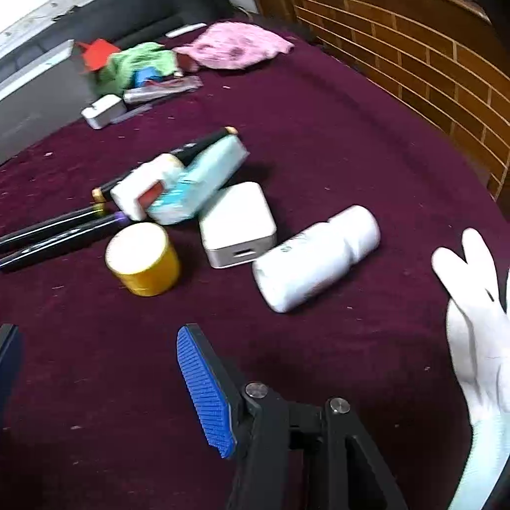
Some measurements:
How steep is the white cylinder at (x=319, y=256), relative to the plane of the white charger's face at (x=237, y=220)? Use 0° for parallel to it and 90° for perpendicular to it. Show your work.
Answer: Ends: left (x=262, y=295); right (x=372, y=214)
Axis, right to left (right, down, forward): x=-0.82, y=0.49, z=-0.29
Other normal: x=-0.09, y=-0.54, z=-0.84
Result: 3 degrees
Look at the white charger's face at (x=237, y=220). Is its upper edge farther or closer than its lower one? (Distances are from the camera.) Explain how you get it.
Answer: Normal (right, down, forward): x=-0.09, y=-0.54, z=-0.84
Result: Farther
